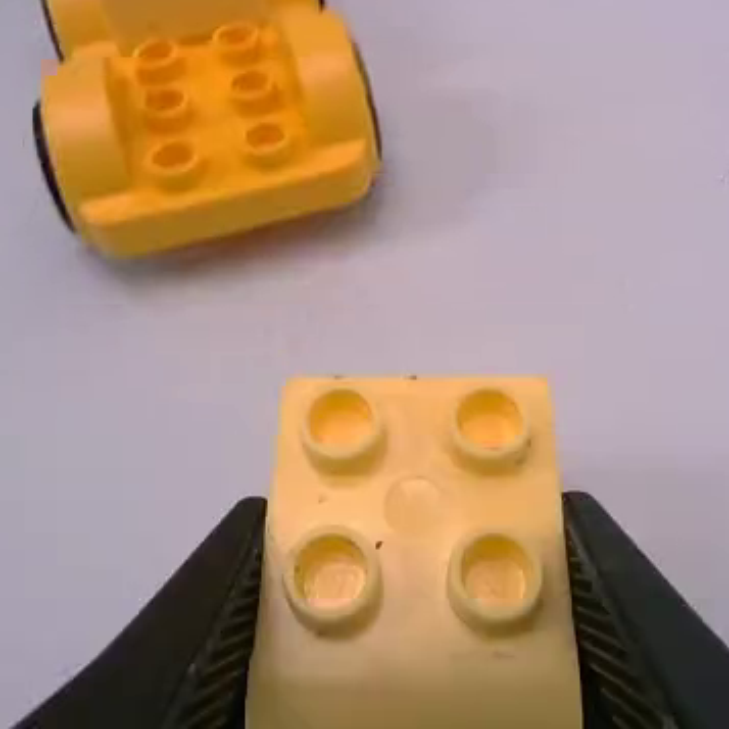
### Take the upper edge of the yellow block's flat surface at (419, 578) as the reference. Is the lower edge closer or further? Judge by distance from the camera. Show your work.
Normal (right, down, forward): (-0.06, -0.45, -0.89)
Result: Closer.

